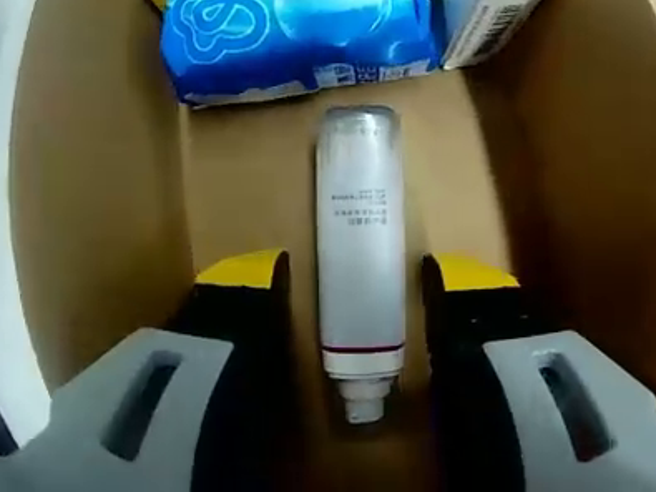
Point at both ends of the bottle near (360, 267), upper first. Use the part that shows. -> (358, 106) and (360, 424)
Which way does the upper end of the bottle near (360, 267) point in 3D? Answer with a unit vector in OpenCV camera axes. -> (-0.01, -0.99, -0.14)
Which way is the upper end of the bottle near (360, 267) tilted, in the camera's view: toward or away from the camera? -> Toward
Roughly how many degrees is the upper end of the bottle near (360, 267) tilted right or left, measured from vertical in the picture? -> 0°
